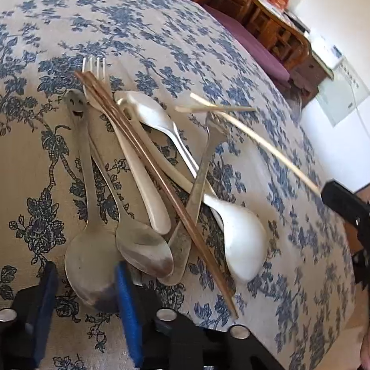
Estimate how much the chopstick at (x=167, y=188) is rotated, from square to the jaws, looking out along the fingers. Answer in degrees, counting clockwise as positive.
-33

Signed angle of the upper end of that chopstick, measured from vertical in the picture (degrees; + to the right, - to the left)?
-33

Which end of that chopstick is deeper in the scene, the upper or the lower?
the upper end

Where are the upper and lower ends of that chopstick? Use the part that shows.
(x=78, y=68) and (x=238, y=317)

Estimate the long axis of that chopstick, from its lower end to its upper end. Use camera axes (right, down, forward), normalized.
(-0.55, -0.83, 0.10)

